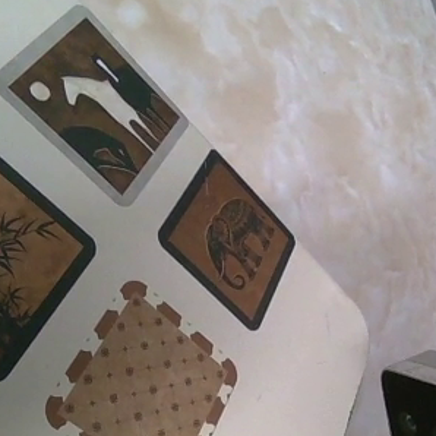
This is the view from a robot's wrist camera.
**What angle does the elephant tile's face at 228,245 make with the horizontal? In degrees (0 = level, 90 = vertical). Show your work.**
Normal (right, down, forward): (0.64, -0.30, -0.71)
Up: (0.63, -0.32, -0.71)
Result: 1°

